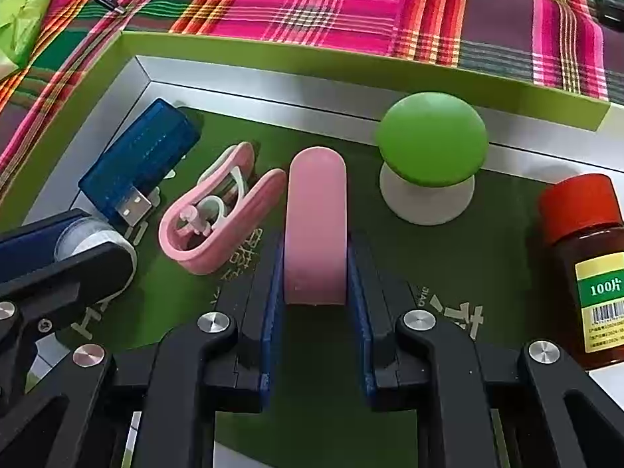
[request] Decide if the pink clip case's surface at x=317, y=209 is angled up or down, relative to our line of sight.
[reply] Up.
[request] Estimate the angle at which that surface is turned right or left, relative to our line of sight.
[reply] 7° left.
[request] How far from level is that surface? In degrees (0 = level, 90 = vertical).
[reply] 3°.
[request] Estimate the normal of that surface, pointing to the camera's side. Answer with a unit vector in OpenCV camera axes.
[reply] x=-0.13, y=-0.35, z=-0.93
